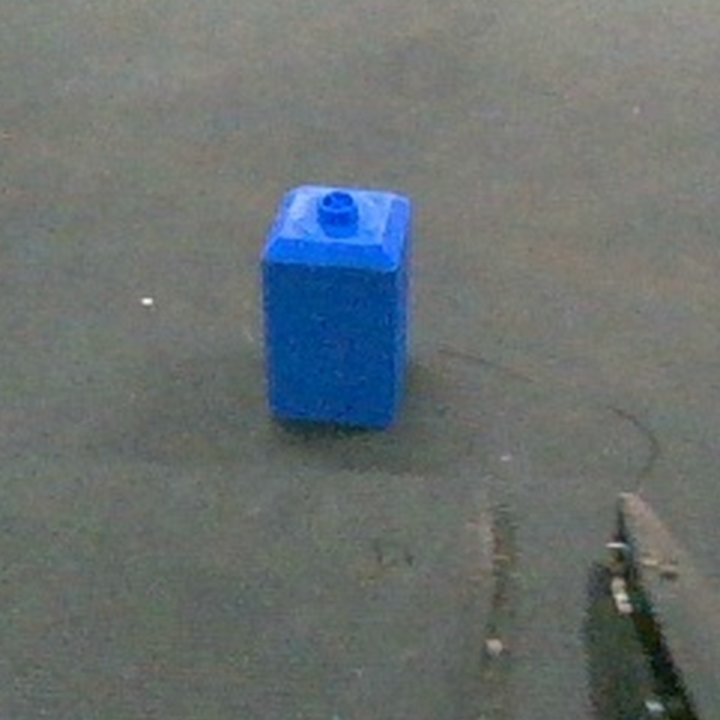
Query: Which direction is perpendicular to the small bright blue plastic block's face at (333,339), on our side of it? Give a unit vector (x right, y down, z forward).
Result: x=-0.14, y=0.60, z=-0.79
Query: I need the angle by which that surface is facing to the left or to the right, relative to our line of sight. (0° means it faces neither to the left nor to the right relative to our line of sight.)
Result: To the left by 12 deg
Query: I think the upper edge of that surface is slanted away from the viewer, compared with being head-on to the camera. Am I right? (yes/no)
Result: No
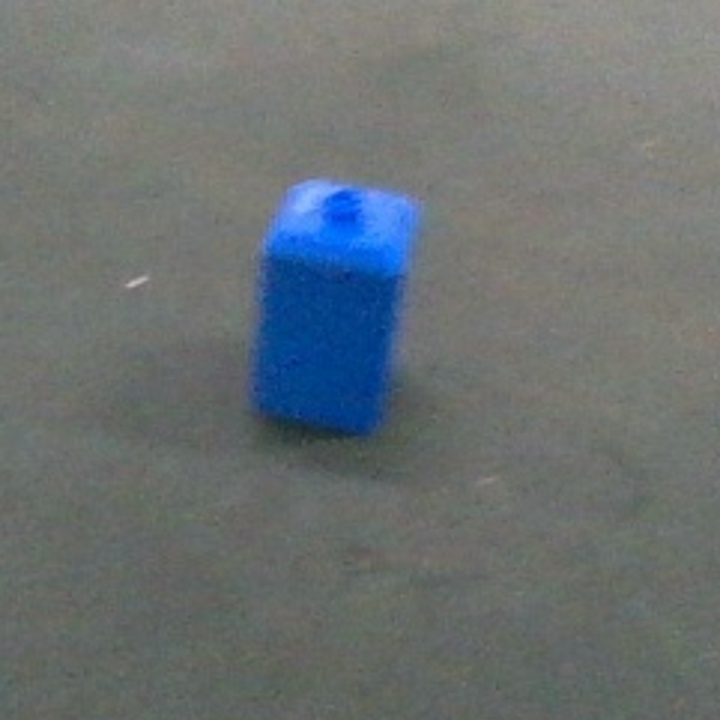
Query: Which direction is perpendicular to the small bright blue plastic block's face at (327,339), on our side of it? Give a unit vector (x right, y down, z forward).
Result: x=-0.18, y=0.58, z=-0.80
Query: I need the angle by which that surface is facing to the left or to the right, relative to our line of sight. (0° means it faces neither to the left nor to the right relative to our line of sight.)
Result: To the left by 14 deg
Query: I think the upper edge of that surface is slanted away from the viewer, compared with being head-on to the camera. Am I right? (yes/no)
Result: No
